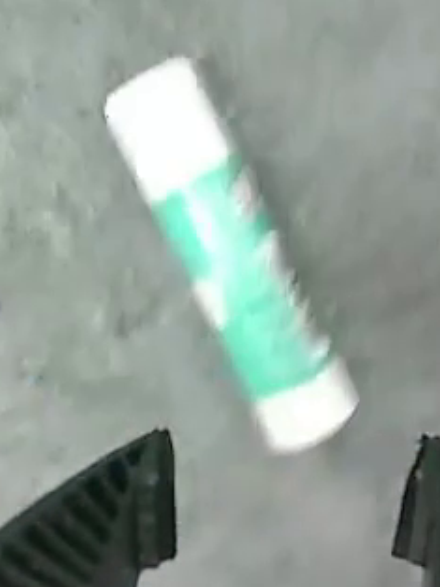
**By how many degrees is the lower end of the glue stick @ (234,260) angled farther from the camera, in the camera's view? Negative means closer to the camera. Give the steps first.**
Ends: lower (318,443); upper (146,70)
Axis, upper to lower (right, down, forward): (0.42, 0.90, 0.09)
Result: 4

